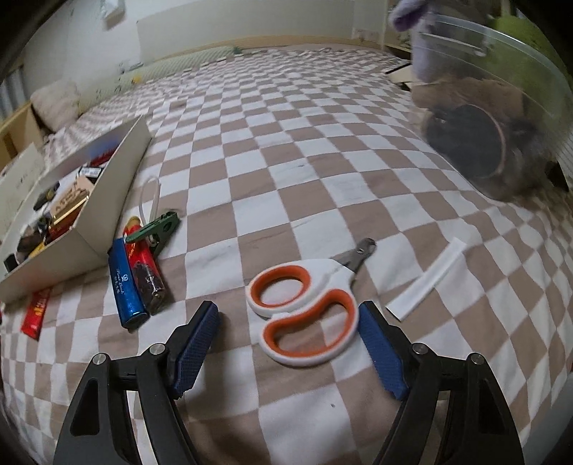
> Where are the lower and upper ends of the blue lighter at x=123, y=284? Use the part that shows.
x=137, y=327 and x=114, y=239
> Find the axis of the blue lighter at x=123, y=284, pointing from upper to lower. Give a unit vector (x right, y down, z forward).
[0.63, 0.59, -0.50]
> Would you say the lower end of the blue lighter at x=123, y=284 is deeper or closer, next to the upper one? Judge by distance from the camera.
closer
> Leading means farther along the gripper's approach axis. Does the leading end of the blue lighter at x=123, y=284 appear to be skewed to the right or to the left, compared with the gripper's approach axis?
to the left
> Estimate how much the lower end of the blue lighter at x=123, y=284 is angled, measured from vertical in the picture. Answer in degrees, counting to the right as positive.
15
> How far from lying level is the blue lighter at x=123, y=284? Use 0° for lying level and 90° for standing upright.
0 degrees
